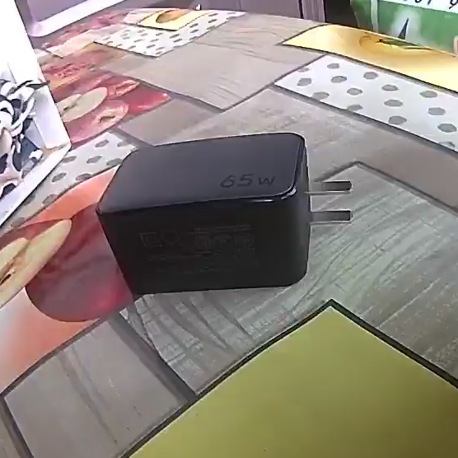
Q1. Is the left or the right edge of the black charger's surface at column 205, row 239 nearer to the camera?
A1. Right

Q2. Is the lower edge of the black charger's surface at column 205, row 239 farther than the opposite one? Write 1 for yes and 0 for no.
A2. 1

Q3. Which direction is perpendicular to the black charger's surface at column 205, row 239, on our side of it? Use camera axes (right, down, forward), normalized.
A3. (-0.16, 0.60, -0.79)

